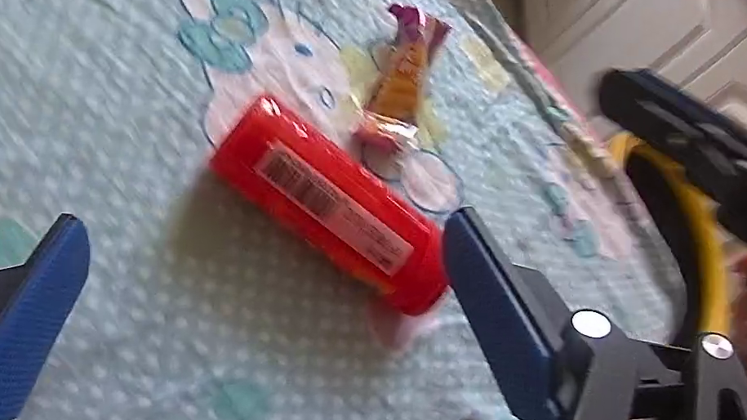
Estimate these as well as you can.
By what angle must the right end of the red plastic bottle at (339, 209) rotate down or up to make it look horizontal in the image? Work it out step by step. Ends: right (445, 291); left (233, 125)
Result: turn it 38° up
